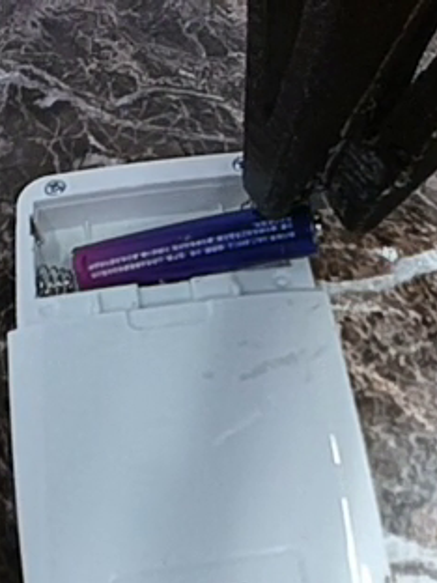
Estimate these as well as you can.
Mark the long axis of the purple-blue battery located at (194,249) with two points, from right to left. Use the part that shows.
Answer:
(316,231) and (74,273)
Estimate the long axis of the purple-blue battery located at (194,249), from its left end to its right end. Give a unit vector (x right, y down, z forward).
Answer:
(0.98, -0.16, -0.11)
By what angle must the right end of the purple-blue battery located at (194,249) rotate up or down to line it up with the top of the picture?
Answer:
turn it 10° down
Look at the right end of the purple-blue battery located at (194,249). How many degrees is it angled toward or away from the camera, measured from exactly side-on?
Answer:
8° toward
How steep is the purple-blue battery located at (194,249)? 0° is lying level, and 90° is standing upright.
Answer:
12°
